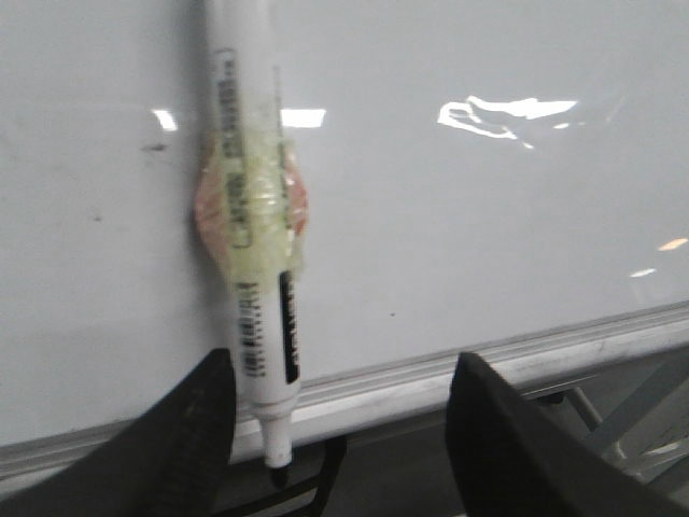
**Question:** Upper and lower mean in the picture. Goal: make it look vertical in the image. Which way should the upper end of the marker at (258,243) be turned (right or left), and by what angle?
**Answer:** Turn it right by 4 deg

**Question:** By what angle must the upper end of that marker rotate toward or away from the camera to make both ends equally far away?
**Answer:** Turn it away from the camera by 4 deg

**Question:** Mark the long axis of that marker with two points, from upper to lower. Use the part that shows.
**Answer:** (239,0) and (275,486)

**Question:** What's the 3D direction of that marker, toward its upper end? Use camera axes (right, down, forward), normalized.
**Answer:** [-0.06, -0.99, -0.10]

